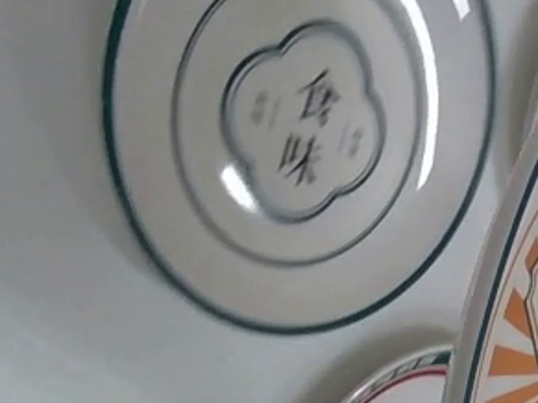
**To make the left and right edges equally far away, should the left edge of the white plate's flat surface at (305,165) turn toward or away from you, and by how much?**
Turn it 33 degrees away from me.

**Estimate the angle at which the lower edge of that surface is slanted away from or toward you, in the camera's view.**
19 degrees away from me.

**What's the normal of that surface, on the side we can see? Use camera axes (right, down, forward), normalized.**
[0.49, 0.30, -0.82]

